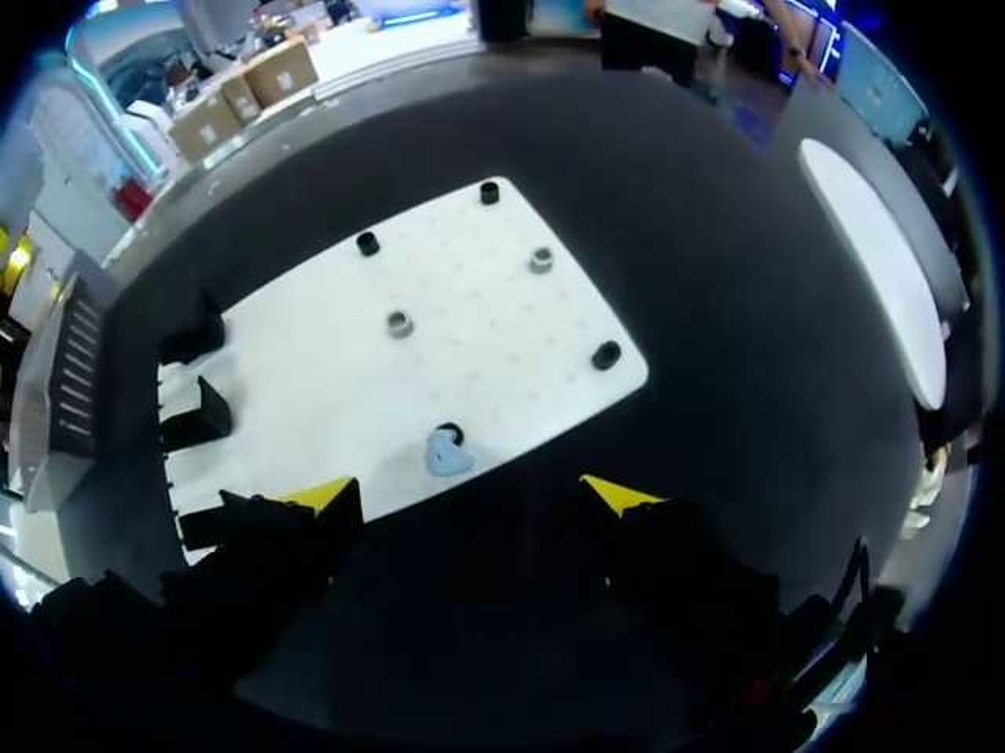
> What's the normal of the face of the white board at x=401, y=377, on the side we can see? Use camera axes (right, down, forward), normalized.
[0.00, -0.30, -0.95]
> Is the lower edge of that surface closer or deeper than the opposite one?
closer
